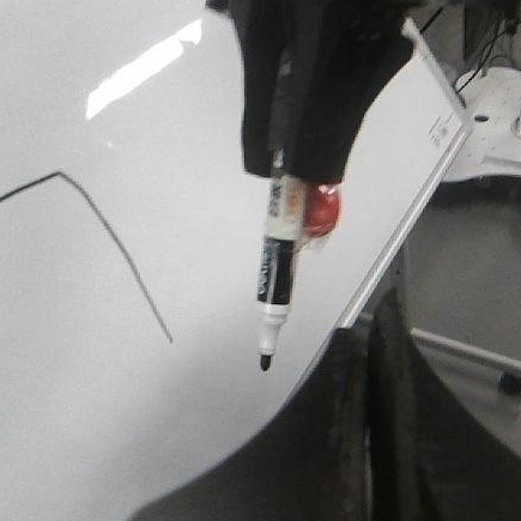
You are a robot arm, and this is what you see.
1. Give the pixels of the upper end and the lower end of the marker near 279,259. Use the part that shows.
292,151 and 266,370
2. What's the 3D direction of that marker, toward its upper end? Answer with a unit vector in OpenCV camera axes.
[0.11, -0.97, -0.20]
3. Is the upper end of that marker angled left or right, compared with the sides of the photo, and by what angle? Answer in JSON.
{"direction": "right", "degrees": 7}
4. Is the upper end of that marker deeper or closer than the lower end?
Closer.
